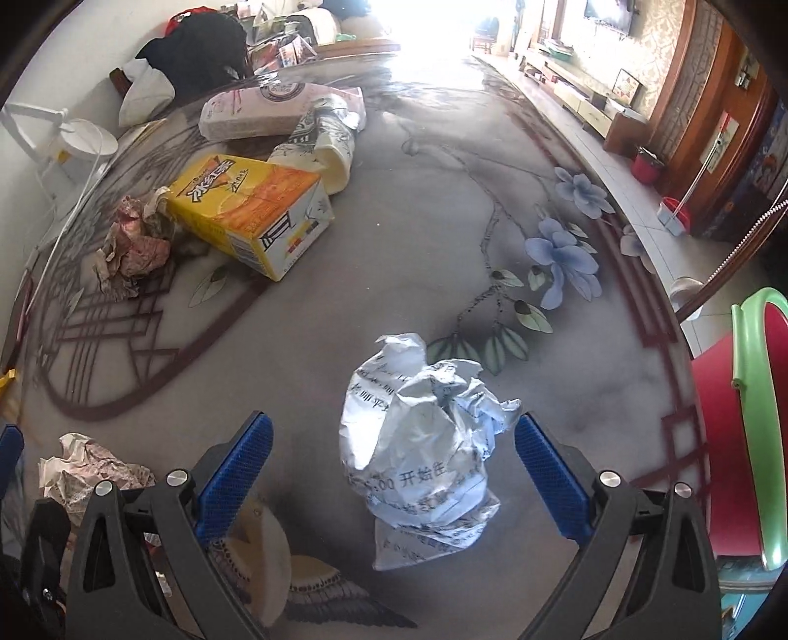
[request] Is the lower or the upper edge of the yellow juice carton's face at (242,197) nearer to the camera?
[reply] Lower
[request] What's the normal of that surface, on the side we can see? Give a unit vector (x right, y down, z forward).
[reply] x=-0.03, y=-0.46, z=-0.89
